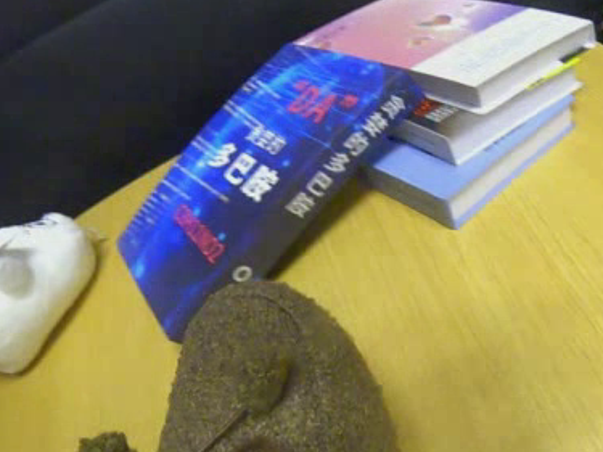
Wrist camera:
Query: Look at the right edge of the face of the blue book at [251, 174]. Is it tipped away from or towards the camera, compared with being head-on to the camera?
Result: Towards.
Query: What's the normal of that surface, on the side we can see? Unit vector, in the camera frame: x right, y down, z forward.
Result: x=-0.61, y=-0.45, z=-0.65
